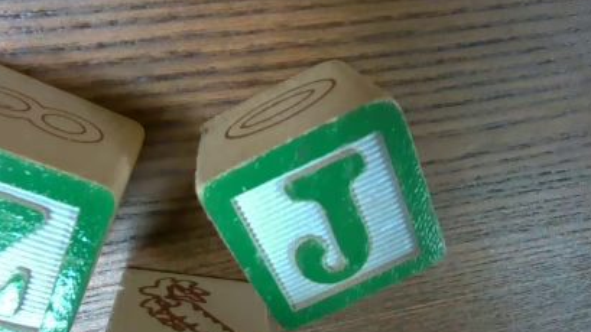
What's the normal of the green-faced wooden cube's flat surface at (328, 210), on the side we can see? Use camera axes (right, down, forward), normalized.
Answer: [0.06, 0.36, -0.93]
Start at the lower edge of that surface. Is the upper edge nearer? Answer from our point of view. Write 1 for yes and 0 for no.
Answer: 1
